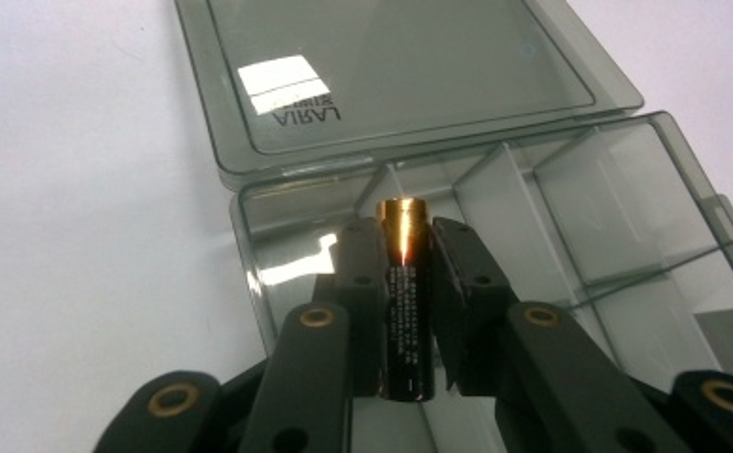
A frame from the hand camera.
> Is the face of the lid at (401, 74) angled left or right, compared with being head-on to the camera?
Right.
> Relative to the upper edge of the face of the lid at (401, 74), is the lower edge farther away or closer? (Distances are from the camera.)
Closer.
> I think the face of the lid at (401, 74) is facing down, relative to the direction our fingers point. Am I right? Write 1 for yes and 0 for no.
0
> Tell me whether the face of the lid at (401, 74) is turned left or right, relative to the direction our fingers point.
Right.
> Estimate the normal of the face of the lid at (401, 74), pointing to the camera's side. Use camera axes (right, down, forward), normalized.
x=0.30, y=-0.34, z=-0.89
